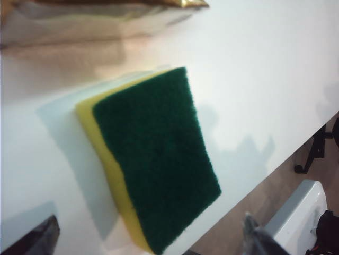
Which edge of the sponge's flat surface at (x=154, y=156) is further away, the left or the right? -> the right edge
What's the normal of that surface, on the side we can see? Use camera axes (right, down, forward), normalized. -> (0.62, 0.04, -0.78)
